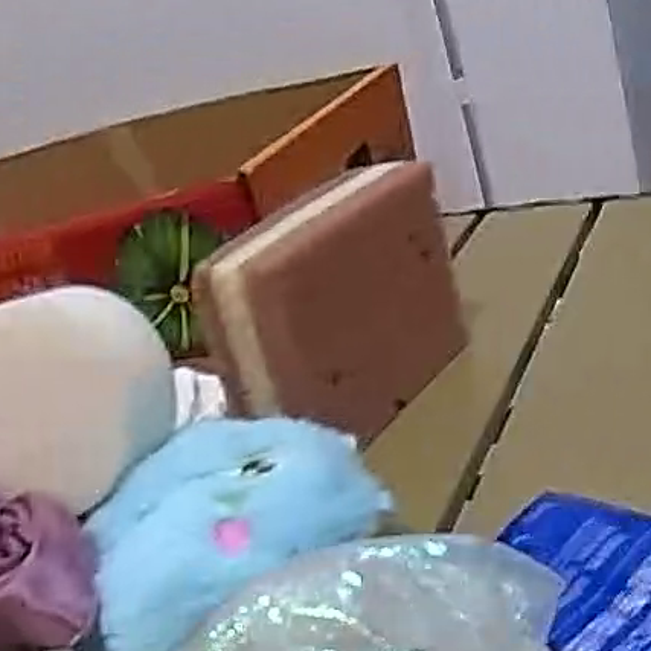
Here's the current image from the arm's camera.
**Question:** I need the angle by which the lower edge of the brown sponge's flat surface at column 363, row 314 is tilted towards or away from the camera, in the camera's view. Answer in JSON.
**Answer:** {"direction": "none", "degrees": 0}

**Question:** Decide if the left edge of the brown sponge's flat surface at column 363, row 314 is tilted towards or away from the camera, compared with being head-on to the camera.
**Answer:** Towards.

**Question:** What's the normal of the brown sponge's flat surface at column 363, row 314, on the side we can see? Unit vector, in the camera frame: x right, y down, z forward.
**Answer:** (0.79, 0.01, -0.62)

